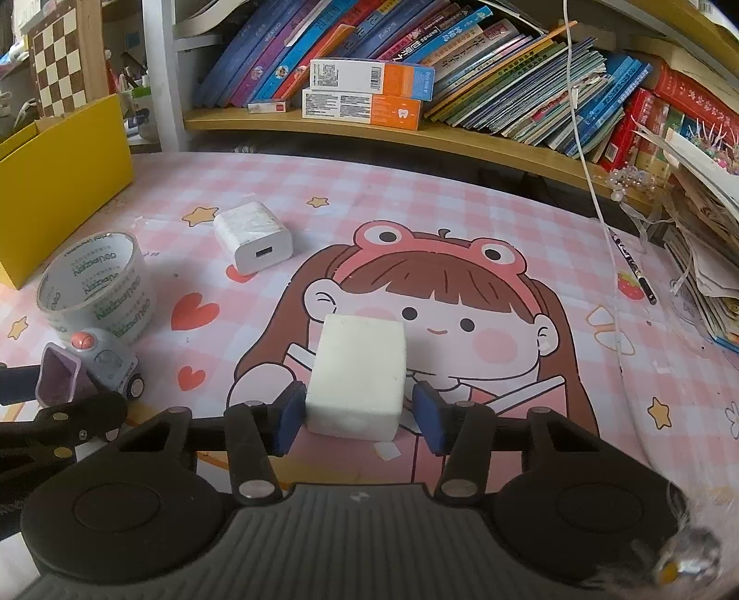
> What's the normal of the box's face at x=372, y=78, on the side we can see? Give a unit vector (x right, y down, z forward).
[-0.20, 0.66, -0.72]
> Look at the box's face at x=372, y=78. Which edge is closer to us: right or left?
Right
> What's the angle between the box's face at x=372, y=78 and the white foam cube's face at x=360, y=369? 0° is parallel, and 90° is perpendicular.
89°
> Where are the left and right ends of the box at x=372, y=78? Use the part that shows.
x=310, y=74 and x=433, y=86
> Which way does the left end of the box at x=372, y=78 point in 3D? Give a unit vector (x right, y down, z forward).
[-0.98, -0.20, 0.09]
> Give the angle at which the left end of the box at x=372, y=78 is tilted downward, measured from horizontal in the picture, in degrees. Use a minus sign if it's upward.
-6
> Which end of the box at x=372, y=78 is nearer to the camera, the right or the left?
Right
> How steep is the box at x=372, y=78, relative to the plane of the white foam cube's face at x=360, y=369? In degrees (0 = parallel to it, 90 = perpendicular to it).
3°
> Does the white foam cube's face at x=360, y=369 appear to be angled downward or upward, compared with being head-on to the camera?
Up
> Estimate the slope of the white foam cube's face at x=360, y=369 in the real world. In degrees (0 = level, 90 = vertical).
2°
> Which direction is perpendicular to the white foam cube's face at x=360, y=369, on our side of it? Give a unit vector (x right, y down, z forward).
[0.04, -0.72, -0.69]
